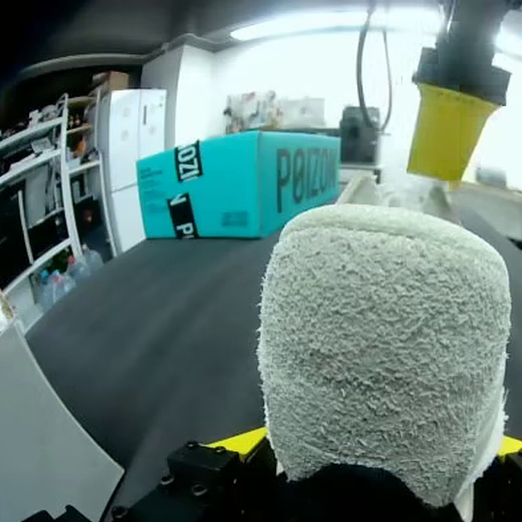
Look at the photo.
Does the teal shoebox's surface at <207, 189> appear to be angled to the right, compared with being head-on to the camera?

No.

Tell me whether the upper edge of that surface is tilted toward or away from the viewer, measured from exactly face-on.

Toward.

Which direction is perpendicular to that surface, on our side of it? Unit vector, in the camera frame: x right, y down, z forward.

[-0.47, 0.39, -0.79]

